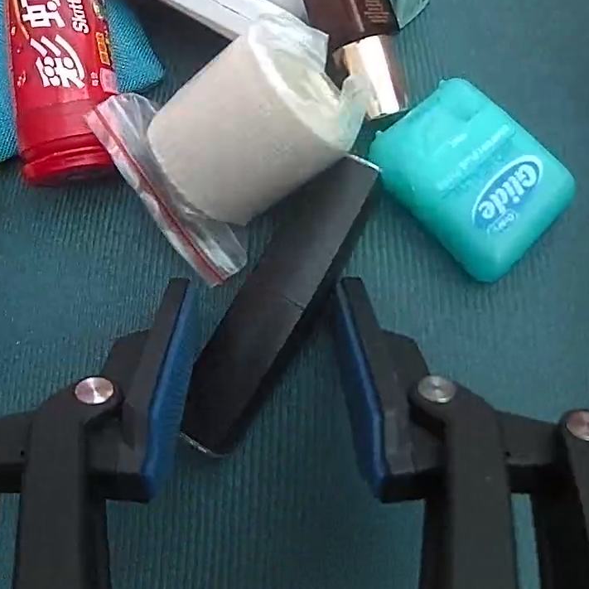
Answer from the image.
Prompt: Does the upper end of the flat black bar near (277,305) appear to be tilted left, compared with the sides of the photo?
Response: no

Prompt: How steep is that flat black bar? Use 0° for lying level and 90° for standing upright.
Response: 1 degree

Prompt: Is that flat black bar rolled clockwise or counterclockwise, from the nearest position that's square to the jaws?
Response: clockwise

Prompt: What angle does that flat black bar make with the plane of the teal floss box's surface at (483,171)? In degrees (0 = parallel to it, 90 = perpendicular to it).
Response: 1 degree

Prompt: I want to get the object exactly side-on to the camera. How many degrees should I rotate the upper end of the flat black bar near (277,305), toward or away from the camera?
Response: turn it 8 degrees toward the camera

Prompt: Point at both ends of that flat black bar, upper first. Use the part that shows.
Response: (356,156) and (194,449)

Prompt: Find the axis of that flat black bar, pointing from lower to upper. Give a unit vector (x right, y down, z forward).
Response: x=0.46, y=-0.87, z=0.16

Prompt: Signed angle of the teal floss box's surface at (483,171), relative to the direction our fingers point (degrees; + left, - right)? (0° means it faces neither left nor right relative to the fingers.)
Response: 13

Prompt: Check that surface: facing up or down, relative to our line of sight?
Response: up

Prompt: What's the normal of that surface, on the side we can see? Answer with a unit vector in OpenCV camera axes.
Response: x=-0.11, y=-0.22, z=-0.97

